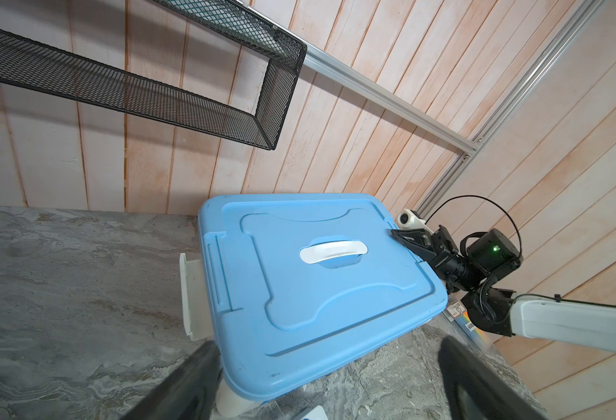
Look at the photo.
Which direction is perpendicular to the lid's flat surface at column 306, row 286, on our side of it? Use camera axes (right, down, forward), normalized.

[0.28, -0.74, -0.61]

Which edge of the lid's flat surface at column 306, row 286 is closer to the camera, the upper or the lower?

the lower edge

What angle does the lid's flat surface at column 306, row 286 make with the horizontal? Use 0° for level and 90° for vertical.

8 deg

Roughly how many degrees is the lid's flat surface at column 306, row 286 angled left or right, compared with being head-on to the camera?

18 deg right

